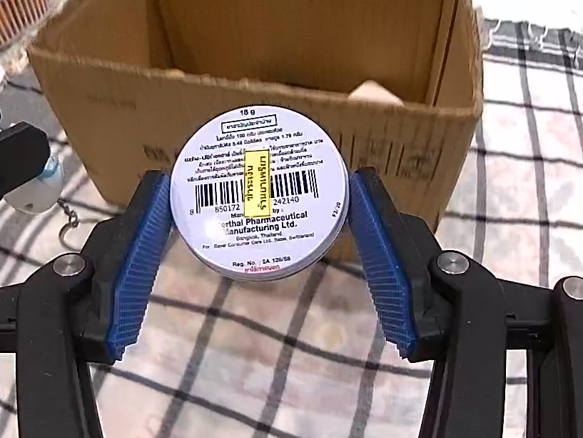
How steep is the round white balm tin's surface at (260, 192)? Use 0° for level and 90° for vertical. 17 deg
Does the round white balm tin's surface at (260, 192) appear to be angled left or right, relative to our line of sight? left
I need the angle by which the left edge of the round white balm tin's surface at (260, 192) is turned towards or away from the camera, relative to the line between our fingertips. away by 9 deg
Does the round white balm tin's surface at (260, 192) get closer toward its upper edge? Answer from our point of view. no
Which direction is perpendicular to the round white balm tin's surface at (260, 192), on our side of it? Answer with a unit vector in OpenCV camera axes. (-0.09, -0.20, -0.98)
